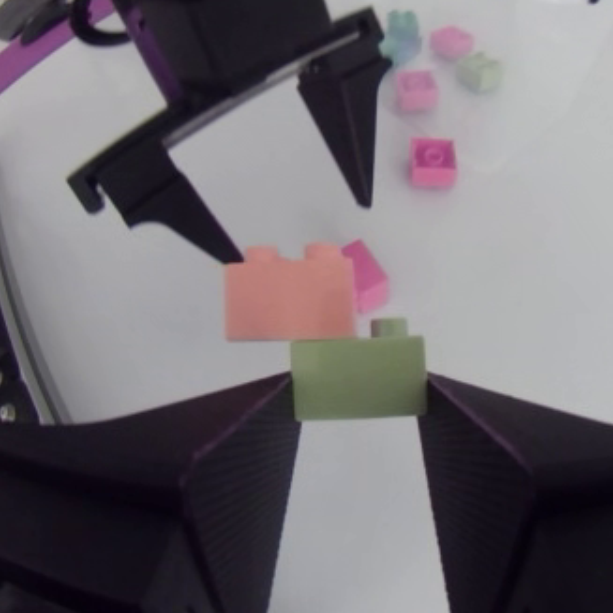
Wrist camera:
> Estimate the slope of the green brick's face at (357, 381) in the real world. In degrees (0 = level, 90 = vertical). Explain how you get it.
Normal (right, down, forward): [-0.18, -0.03, -0.98]
Up: [-0.15, -0.40, -0.90]
Result: 22 degrees
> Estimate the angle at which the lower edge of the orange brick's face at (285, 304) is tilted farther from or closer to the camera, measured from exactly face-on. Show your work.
Normal (right, down, forward): [-0.08, -0.06, -0.99]
Result: Closer by 4 degrees
